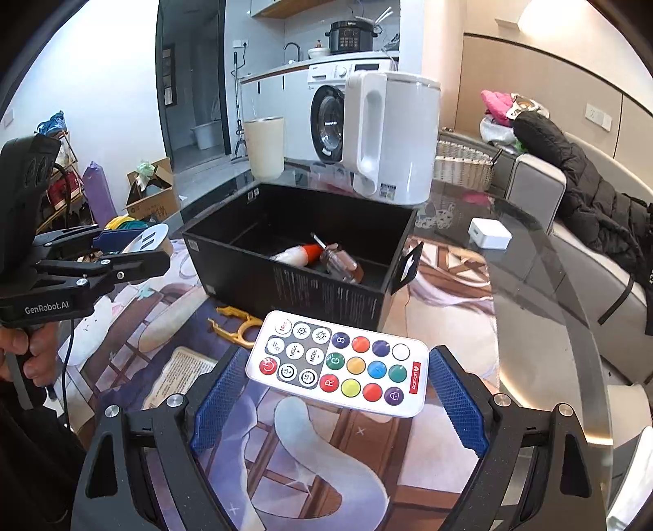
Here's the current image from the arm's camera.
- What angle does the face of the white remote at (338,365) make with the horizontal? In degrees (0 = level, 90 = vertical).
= 11°
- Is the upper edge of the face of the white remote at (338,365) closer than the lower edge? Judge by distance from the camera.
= no
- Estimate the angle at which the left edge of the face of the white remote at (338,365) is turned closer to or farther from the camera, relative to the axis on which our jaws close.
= 1° farther
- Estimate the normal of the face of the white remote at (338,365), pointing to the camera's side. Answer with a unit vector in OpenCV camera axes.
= [-0.05, -0.66, -0.75]
